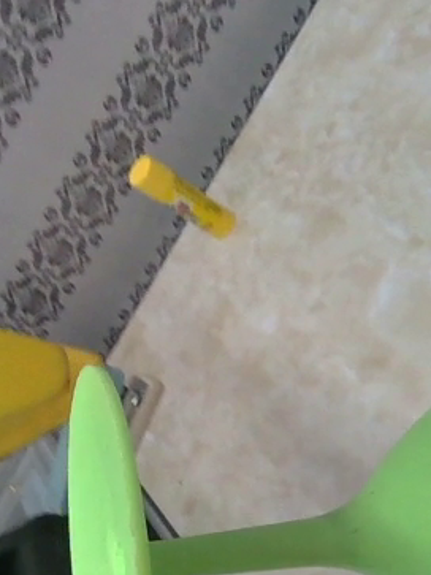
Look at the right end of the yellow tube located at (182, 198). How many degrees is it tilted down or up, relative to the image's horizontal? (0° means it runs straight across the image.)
34° down.

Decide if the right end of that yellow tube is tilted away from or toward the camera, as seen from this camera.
Away from the camera.

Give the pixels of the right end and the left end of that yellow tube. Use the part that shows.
(231, 231) and (133, 164)

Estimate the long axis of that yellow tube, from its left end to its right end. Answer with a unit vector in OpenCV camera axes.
(0.67, 0.39, 0.63)

